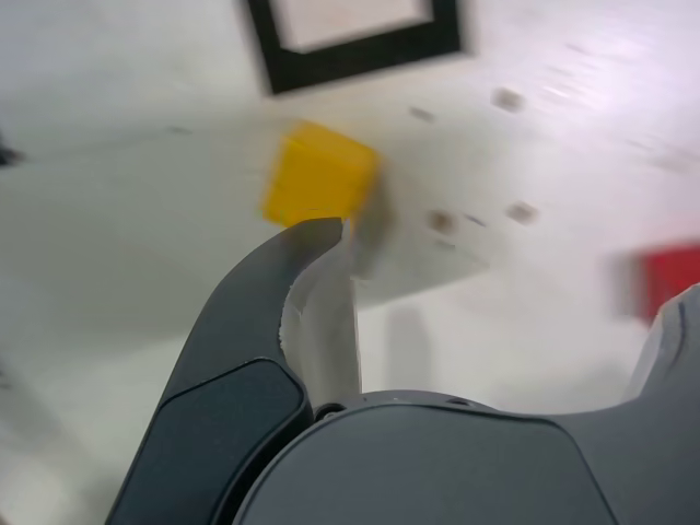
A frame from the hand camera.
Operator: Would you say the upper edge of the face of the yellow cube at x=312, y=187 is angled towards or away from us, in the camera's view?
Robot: towards us
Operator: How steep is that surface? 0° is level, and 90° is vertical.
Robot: 7°
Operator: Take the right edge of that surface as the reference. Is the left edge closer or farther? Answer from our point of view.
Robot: farther
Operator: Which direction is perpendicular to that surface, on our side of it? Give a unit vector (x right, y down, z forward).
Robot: [-0.23, 0.38, -0.90]
